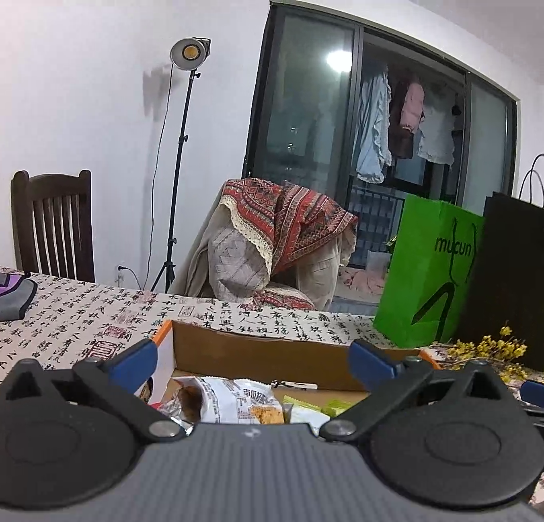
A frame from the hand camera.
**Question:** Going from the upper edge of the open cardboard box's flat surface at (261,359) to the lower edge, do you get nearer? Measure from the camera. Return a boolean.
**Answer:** False

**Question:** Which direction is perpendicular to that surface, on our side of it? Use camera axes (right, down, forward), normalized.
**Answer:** x=0.02, y=0.25, z=-0.97

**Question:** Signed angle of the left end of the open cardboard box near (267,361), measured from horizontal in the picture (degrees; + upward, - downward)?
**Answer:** 7

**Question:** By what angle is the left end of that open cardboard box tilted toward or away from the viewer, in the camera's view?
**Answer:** Toward by 6°

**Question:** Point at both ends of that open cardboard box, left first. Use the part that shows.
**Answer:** (168,345) and (367,370)

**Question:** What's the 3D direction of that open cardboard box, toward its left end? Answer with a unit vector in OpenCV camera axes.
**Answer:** x=-0.99, y=-0.15, z=-0.06

